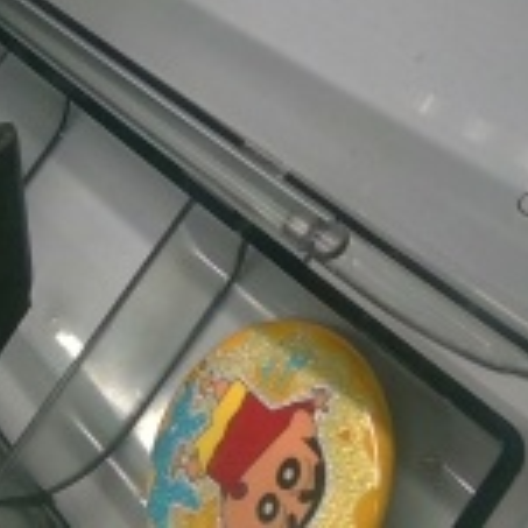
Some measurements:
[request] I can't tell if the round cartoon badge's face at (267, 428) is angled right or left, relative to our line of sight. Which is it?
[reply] Left
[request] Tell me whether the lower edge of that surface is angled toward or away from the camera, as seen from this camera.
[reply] Toward the camera
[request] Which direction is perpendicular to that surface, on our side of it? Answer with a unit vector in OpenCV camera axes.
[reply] (-0.49, -0.39, -0.78)
